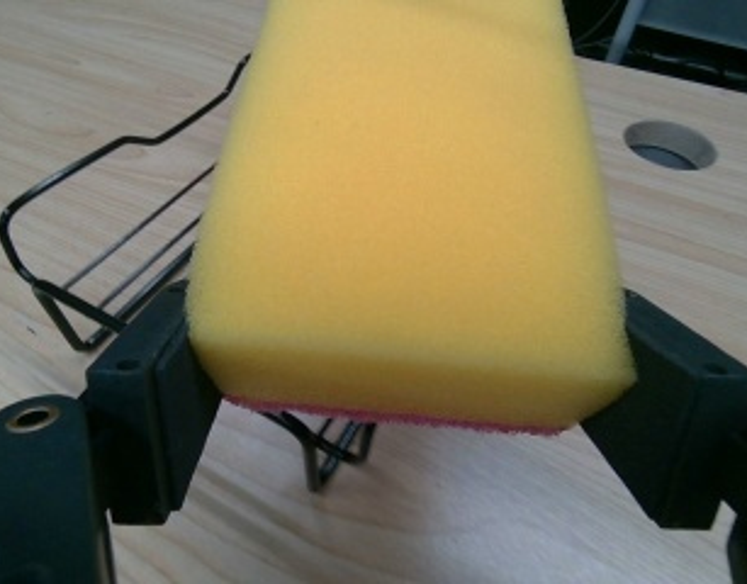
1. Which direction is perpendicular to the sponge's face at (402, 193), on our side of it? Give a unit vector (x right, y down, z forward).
(0.09, -0.44, -0.89)
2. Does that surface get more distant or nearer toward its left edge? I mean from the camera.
nearer
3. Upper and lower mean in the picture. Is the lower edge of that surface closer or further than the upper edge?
closer
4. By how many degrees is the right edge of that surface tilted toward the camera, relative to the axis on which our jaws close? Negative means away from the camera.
-2
